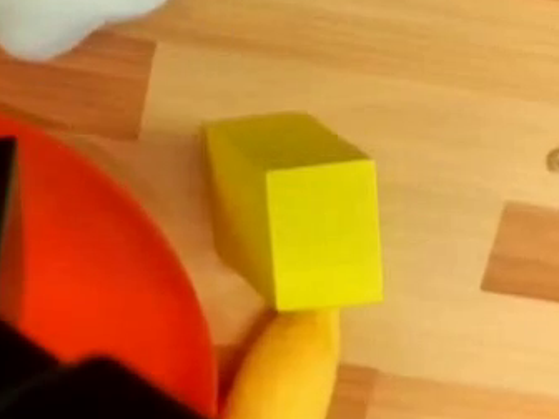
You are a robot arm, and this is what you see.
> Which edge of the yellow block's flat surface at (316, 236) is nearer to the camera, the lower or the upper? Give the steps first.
Normal (right, down, forward): [0.16, 0.26, -0.95]
Result: The upper edge
